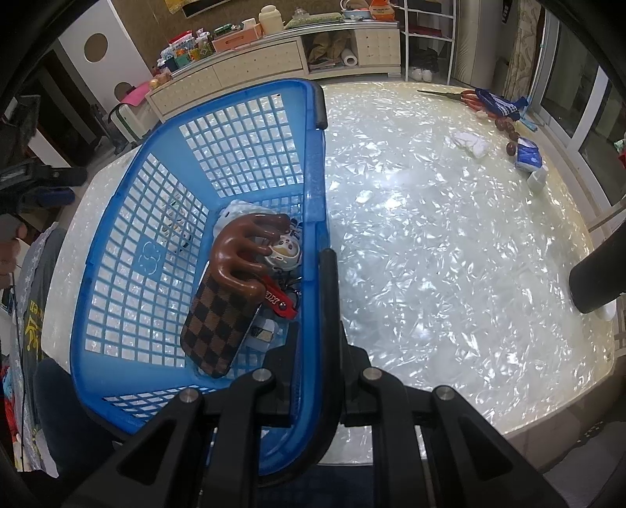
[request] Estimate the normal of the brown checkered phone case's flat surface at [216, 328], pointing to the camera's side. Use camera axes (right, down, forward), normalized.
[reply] [-0.18, -0.11, -0.98]
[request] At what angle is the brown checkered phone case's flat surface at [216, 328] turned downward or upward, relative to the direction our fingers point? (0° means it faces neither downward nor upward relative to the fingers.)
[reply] Upward by 18°.
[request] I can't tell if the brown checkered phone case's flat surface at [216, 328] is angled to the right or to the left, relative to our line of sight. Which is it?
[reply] To the left.
